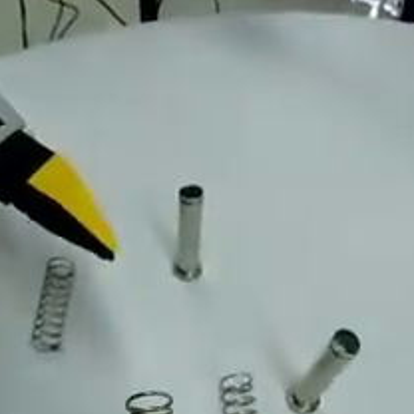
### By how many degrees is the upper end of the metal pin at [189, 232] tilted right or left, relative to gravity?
0°.

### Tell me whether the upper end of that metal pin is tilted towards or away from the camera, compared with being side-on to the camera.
Towards.

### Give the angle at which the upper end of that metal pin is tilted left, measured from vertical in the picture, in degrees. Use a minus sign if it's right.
-3

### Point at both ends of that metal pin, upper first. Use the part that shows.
[192, 185] and [187, 279]

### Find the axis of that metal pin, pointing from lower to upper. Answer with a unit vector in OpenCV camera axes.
[0.07, -0.71, -0.70]

